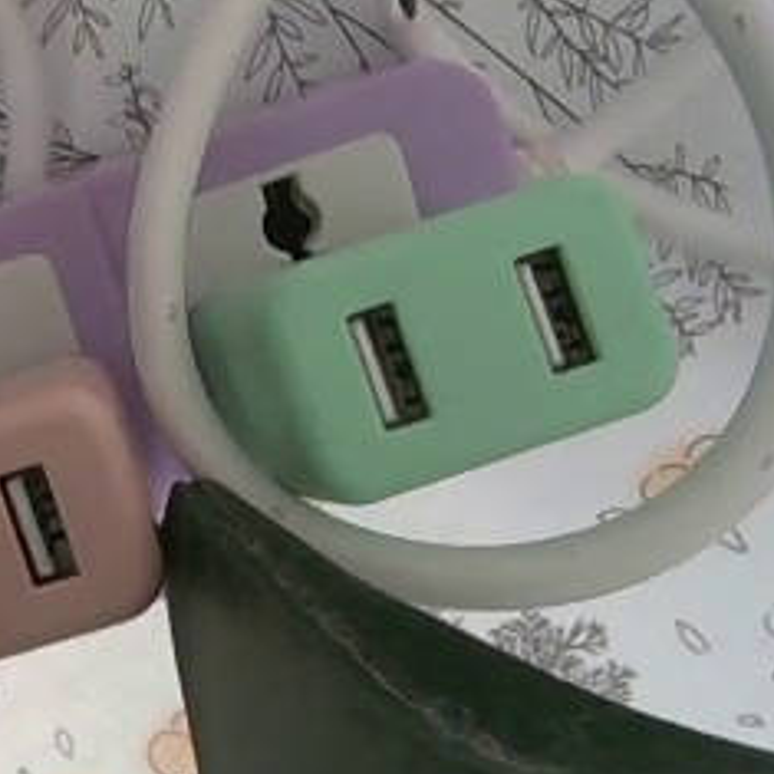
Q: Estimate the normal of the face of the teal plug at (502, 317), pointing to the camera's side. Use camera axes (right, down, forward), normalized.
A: [0.23, 0.26, -0.94]
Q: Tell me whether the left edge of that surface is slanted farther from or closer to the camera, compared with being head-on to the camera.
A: closer
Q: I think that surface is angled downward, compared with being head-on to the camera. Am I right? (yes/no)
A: yes
